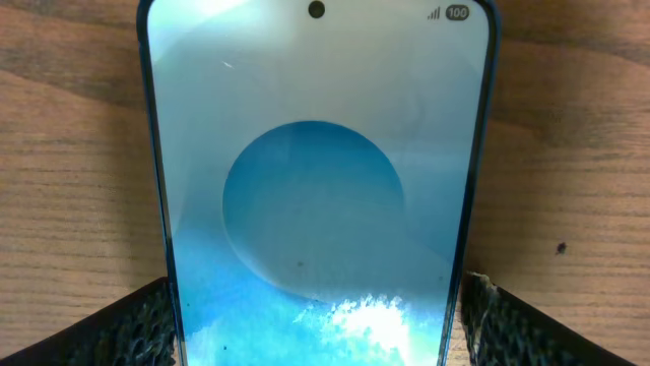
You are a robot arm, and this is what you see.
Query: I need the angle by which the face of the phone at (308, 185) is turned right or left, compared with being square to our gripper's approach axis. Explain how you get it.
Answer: Normal (right, down, forward): x=-0.02, y=0.28, z=-0.96
Fingers: x=0.01, y=-0.44, z=0.90
Result: 0°
